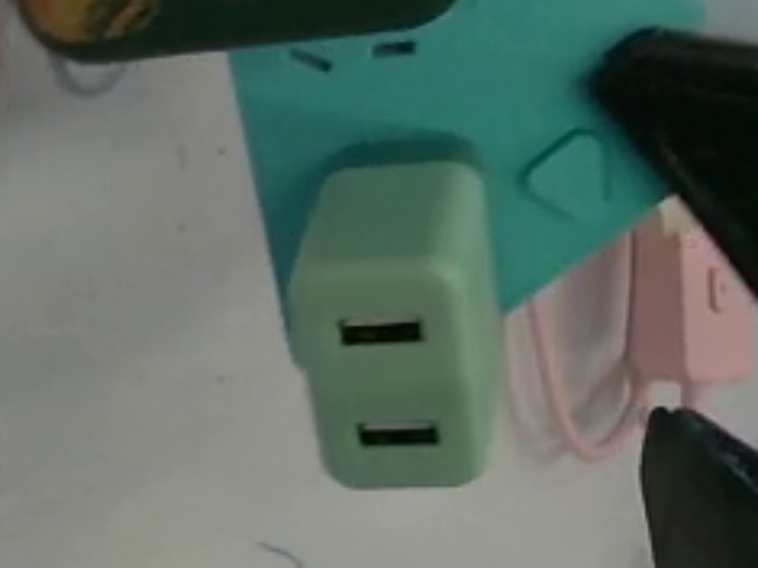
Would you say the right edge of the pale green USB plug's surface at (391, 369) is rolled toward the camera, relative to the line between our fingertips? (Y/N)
Y
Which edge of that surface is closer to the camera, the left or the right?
Right.
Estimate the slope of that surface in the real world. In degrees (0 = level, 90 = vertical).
64 degrees.
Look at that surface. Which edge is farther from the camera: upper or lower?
Lower.
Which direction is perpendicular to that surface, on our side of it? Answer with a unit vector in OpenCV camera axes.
x=-0.18, y=0.47, z=-0.87
